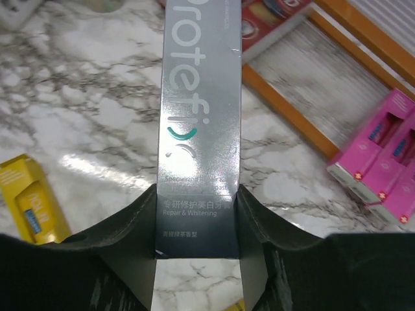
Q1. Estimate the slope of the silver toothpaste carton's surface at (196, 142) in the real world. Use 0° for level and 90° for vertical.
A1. 5°.

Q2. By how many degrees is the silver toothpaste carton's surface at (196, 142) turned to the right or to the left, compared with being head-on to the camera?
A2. Right by 3°.

